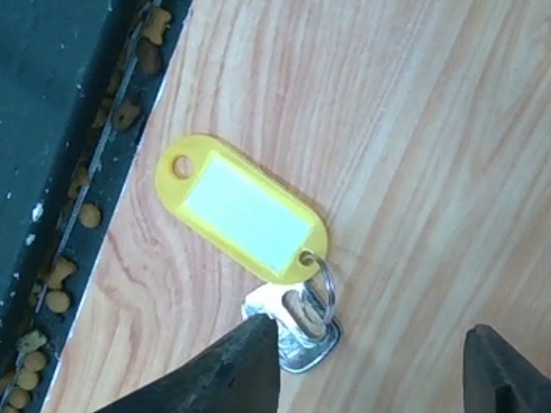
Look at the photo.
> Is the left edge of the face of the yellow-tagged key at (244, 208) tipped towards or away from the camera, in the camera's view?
Away
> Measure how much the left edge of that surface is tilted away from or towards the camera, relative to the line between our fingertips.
6° away
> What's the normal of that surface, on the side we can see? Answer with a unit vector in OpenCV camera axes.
(-0.29, 0.09, -0.95)
